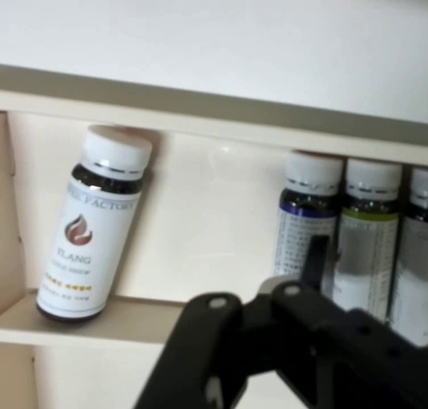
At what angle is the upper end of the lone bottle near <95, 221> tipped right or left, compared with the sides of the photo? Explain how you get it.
Ends: upper <121, 130>; lower <68, 320>
Result: right by 15 deg
